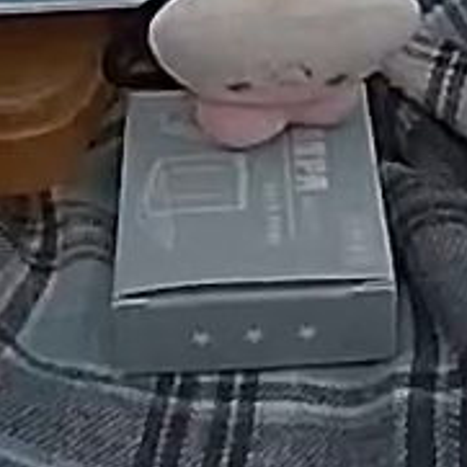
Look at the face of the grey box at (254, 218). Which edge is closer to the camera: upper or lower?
Lower
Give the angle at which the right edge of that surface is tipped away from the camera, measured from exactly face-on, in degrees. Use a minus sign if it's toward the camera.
-5
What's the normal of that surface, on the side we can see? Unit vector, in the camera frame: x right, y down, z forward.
x=-0.06, y=-0.79, z=-0.61
